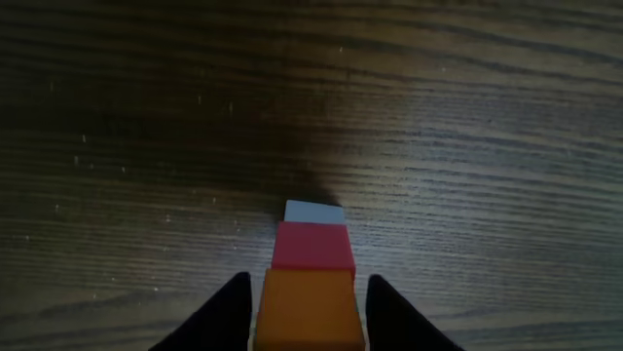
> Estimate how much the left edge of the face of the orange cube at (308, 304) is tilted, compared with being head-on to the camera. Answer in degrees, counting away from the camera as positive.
-4
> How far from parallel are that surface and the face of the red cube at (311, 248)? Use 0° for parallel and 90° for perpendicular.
2 deg.
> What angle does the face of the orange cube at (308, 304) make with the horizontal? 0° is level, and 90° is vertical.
87 deg.
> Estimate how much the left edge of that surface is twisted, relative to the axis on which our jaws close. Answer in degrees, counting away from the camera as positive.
-3
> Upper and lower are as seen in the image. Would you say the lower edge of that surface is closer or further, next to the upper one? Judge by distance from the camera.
Closer.
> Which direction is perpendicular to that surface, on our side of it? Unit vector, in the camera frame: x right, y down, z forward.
x=0.05, y=-0.93, z=-0.37
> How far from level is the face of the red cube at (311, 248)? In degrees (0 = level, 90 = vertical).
89 deg.
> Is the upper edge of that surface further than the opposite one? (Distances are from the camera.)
Yes.
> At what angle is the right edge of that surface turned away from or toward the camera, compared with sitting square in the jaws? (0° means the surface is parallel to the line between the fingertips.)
Away by 3 deg.
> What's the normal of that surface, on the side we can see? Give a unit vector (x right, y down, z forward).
x=0.05, y=-0.94, z=-0.33
